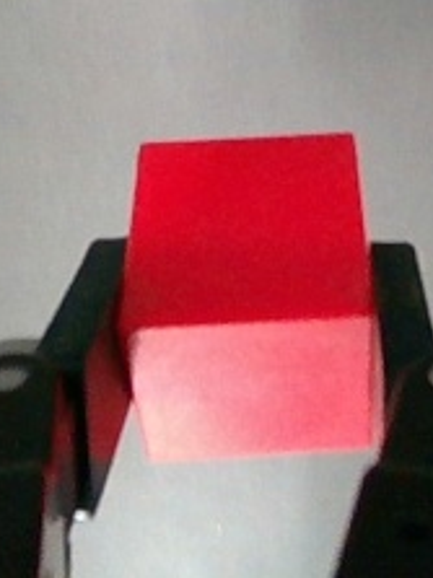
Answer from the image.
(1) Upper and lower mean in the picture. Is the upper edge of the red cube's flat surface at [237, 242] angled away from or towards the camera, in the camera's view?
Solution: away from the camera
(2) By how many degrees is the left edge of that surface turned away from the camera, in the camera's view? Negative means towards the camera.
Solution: 5
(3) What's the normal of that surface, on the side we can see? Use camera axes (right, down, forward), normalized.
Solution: (-0.08, -0.60, -0.79)
